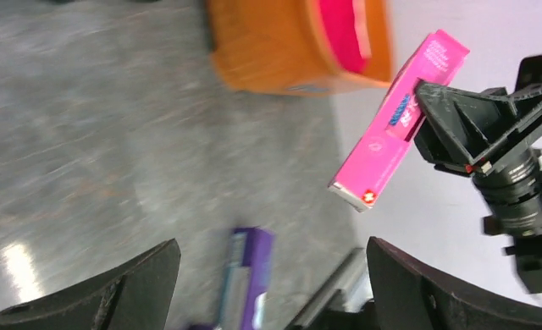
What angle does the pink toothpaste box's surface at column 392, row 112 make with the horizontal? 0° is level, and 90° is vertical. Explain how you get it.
Normal (right, down, forward): x=0.11, y=-0.27, z=-0.96
Up: x=0.82, y=-0.13, z=-0.55
Result: 50°.
